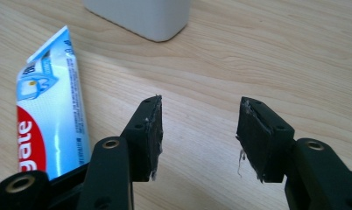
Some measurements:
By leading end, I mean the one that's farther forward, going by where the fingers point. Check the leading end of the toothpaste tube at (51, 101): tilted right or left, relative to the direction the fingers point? left
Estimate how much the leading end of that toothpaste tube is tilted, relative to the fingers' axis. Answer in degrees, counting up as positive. 37
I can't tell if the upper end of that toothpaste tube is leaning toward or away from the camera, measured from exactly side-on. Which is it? away
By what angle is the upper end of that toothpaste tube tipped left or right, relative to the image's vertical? right by 2°
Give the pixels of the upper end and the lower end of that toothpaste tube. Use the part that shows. (54, 24) and (48, 179)
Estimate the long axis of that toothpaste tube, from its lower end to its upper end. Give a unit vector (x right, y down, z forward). [-0.33, -0.77, 0.55]
